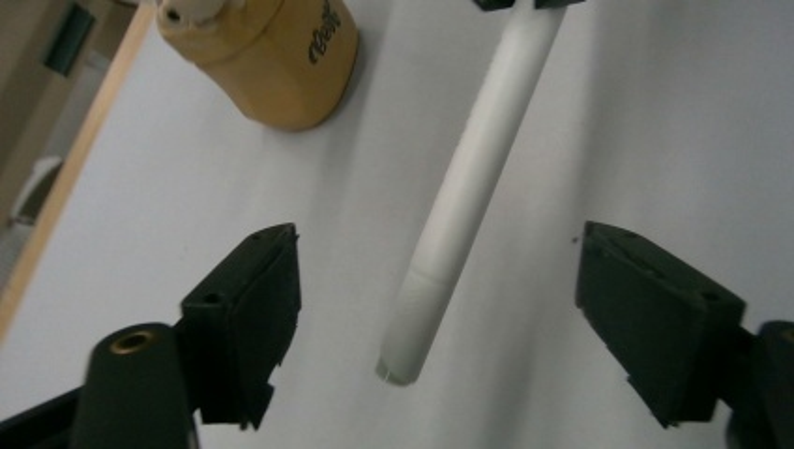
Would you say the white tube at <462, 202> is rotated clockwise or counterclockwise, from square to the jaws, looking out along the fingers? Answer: clockwise
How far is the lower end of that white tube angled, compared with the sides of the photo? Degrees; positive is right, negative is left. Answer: -22
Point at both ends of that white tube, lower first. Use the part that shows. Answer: <389, 382> and <541, 3>
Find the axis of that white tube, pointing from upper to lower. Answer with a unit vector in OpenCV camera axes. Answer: [-0.38, 0.92, -0.06]
